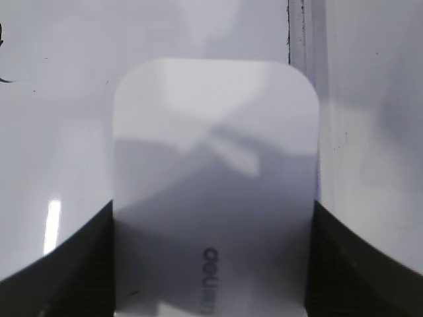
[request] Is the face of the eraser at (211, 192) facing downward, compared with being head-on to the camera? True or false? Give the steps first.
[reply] Normal (right, down, forward): (-0.02, 0.11, -0.99)
Result: true
